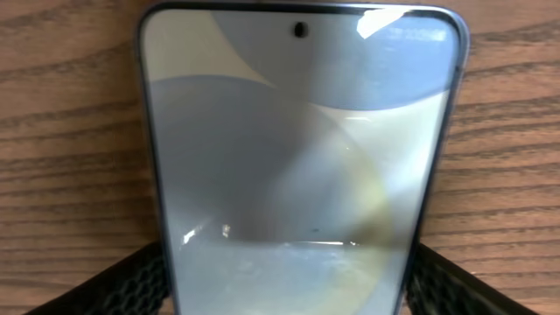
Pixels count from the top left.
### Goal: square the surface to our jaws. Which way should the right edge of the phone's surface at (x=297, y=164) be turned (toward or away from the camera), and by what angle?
turn it 2 degrees away from the camera

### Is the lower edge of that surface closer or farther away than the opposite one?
farther away

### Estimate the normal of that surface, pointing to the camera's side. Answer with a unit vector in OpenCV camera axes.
(-0.04, 0.39, -0.92)

